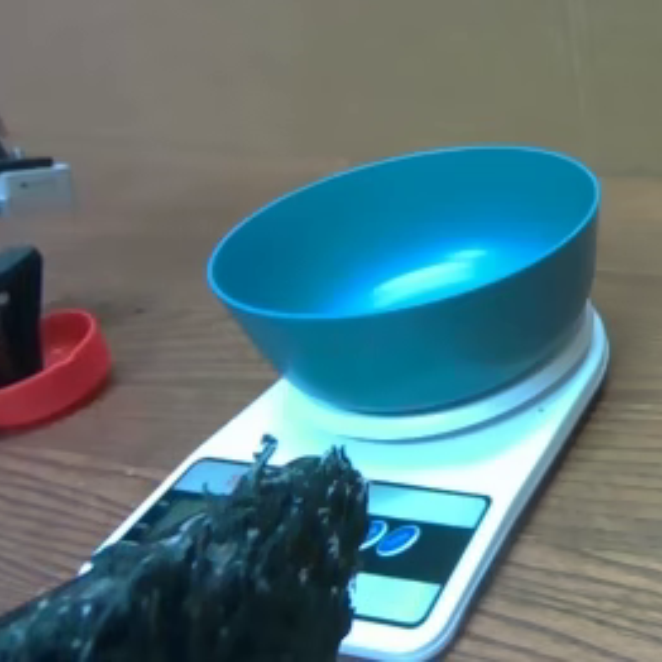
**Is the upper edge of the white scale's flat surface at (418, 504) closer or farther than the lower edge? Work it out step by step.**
Normal (right, down, forward): (-0.32, -0.78, -0.54)
Result: farther

